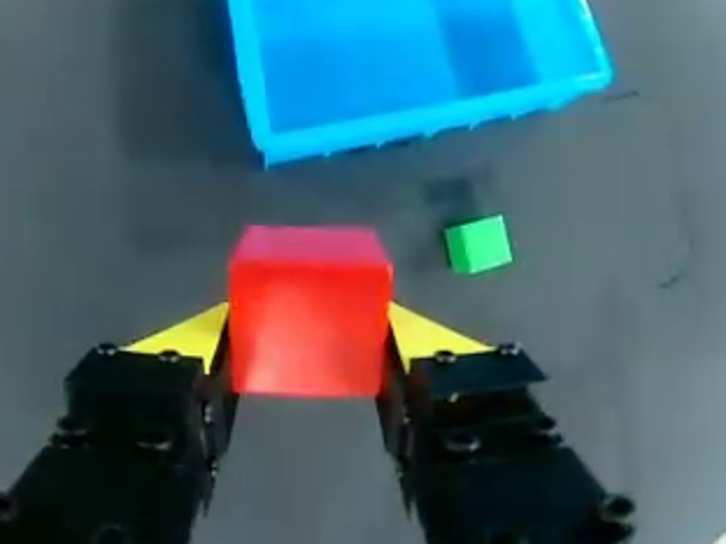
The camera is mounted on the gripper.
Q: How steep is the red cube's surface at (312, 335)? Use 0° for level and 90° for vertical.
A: 21°
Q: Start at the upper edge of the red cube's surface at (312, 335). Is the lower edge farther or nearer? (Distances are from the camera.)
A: farther
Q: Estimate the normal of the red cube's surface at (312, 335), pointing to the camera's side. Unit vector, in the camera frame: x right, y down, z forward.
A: x=0.12, y=0.34, z=-0.93
